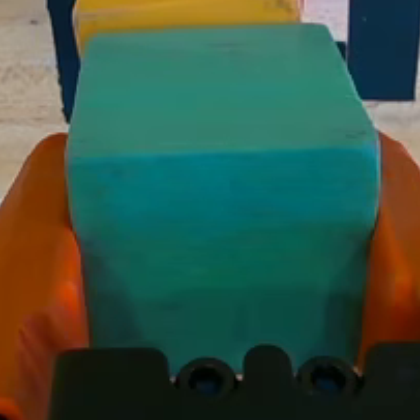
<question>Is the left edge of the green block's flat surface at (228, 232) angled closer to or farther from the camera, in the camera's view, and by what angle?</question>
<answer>3 degrees closer</answer>
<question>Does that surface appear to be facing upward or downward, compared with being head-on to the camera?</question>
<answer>down</answer>
